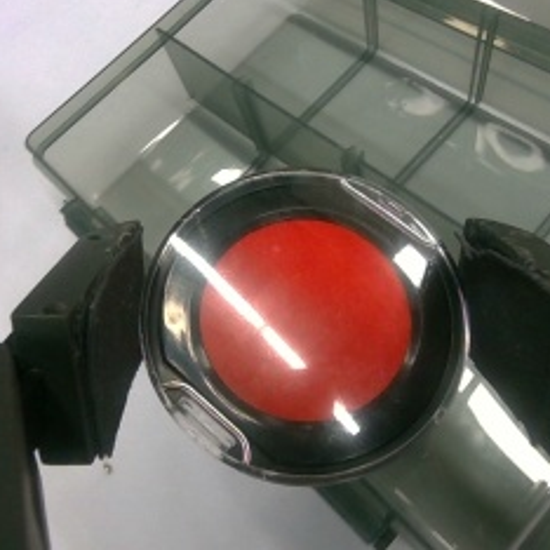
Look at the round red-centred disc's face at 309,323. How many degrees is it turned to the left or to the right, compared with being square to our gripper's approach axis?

Left by 4°.

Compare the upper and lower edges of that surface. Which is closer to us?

Lower.

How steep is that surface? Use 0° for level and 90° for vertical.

11°.

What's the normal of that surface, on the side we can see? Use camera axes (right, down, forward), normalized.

[-0.03, -0.34, -0.94]

